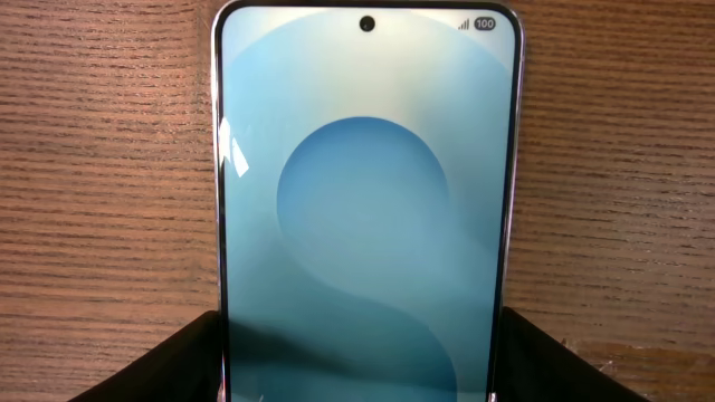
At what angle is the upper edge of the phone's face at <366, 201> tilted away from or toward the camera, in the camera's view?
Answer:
7 degrees toward
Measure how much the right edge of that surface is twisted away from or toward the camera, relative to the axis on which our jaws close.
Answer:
0 degrees
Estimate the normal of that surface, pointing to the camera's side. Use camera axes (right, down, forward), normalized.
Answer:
[-0.01, 0.11, -0.99]
